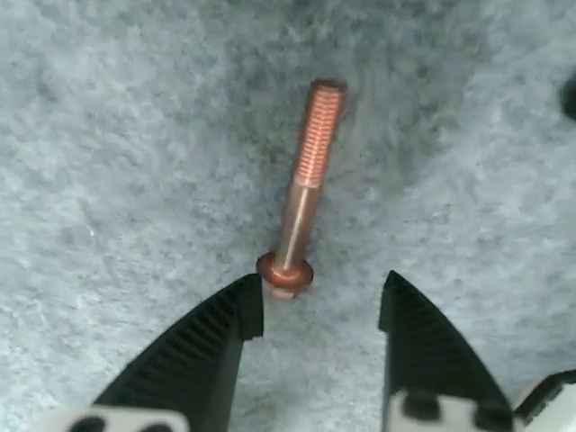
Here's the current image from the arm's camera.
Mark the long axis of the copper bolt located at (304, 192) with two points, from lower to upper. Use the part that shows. (279, 297) and (330, 82)
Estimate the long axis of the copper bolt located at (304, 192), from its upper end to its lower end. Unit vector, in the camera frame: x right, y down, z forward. x=-0.18, y=0.83, z=0.53
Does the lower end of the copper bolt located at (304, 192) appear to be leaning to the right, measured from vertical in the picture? No.
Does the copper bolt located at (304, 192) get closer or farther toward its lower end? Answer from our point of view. Farther.
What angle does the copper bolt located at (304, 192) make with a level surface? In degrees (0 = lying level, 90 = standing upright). 4°.
